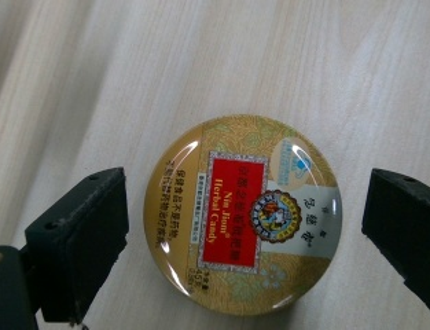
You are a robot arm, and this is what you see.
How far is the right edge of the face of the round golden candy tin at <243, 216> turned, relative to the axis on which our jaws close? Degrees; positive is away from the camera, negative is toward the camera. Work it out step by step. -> Normal (right, down, forward): x=-0.02, y=-0.09, z=-1.00
Line between the fingertips: x=1.00, y=0.00, z=-0.02
Result: 0
